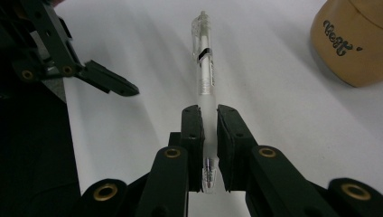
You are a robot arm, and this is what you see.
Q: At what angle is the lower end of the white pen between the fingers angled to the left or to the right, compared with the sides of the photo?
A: Right by 4°
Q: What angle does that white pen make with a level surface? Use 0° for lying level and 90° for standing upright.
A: 3°
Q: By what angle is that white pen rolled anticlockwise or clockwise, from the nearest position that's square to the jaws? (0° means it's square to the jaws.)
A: Anticlockwise by 2°
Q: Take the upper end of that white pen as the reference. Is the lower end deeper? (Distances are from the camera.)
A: No
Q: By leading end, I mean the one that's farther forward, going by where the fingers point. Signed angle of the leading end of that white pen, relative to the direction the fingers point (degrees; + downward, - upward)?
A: -46
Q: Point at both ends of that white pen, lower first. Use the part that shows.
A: column 214, row 192 and column 200, row 11
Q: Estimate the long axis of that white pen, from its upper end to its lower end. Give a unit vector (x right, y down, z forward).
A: (0.03, 0.89, -0.46)
